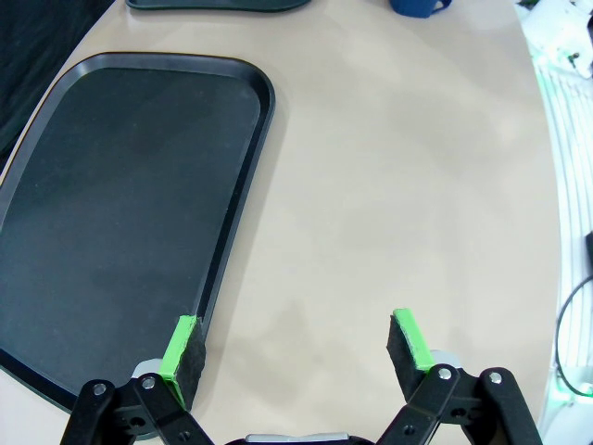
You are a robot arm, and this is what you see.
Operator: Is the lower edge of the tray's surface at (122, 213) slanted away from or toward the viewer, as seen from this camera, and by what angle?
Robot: Toward by 22 degrees.
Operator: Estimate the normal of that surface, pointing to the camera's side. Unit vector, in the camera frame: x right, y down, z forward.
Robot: (0.03, -0.31, -0.95)
